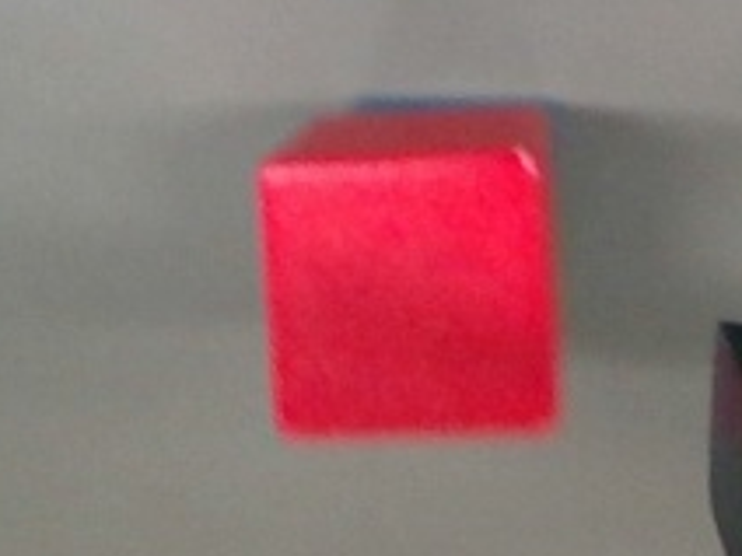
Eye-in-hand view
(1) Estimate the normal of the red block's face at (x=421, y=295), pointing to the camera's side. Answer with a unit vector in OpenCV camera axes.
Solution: (-0.14, 0.31, -0.94)
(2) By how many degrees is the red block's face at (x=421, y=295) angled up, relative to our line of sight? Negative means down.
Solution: -19
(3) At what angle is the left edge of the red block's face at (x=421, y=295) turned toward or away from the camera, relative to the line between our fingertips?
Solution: Away from the camera by 7 deg.
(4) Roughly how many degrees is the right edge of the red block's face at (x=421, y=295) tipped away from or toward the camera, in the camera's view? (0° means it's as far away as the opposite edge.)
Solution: Toward the camera by 6 deg.
